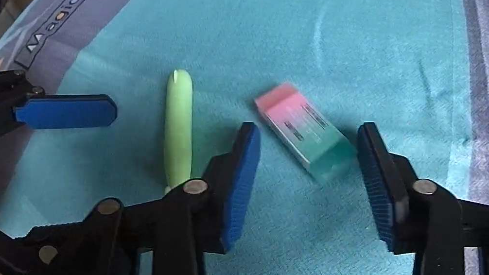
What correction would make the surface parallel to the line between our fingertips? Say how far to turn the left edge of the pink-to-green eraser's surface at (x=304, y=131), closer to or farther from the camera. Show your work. Normal (right, down, forward): (-0.19, -0.39, -0.90)
Line between the fingertips: (0.98, 0.03, -0.20)
Result: turn it closer to the camera by 1°
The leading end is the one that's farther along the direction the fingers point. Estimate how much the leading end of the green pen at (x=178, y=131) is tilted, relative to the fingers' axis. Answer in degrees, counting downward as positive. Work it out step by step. Ends: upper (x=180, y=69); lower (x=179, y=193)
Axis, lower to upper (right, down, forward): (-0.09, -0.93, 0.37)
Fingers: (0.19, -0.51, 0.84)
Result: -39
